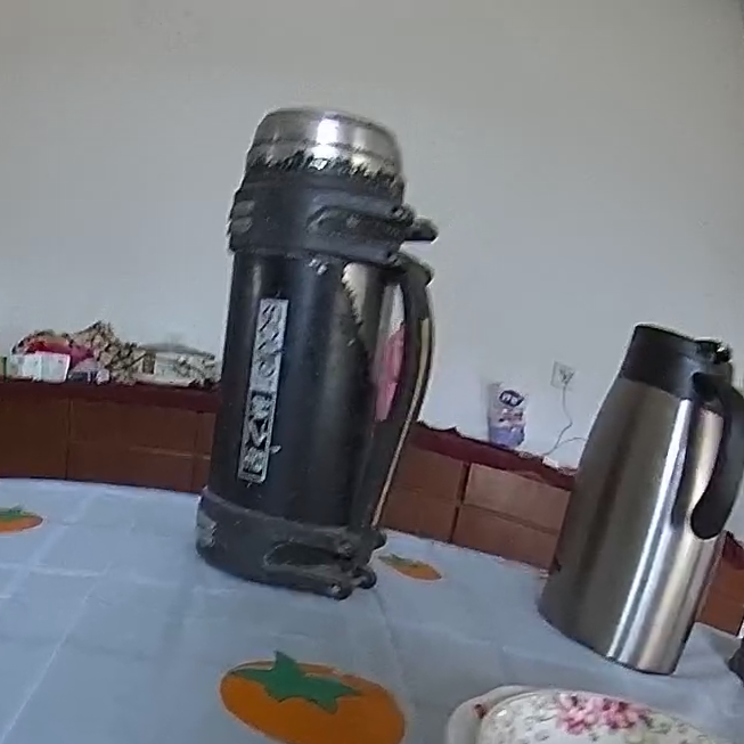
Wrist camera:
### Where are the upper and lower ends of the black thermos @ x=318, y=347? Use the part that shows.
x=332, y=111 and x=289, y=589

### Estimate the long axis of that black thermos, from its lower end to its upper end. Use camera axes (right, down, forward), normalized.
(0.15, -0.99, -0.03)

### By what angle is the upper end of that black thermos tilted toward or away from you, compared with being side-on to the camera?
0°

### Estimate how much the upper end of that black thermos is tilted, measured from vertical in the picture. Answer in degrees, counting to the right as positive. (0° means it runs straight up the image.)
5

